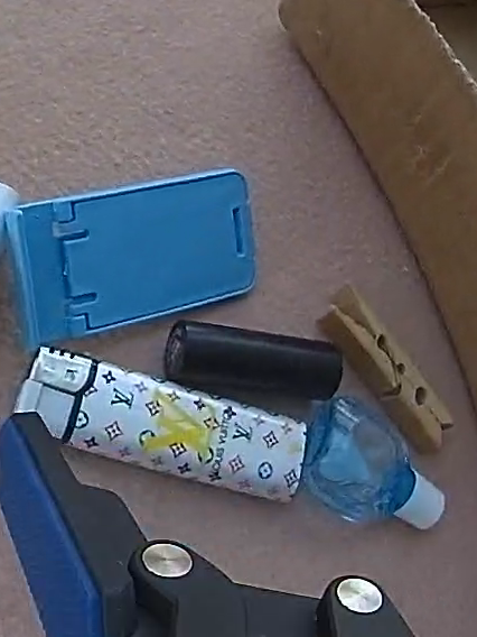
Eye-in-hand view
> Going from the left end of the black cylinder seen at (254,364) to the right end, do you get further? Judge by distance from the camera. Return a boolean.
true
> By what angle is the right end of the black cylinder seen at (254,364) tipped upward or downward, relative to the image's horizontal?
down by 7 deg
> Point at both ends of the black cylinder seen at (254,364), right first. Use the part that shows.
(343,375) and (164,353)
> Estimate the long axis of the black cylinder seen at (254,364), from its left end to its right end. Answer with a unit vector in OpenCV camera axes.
x=0.91, y=0.13, z=0.40
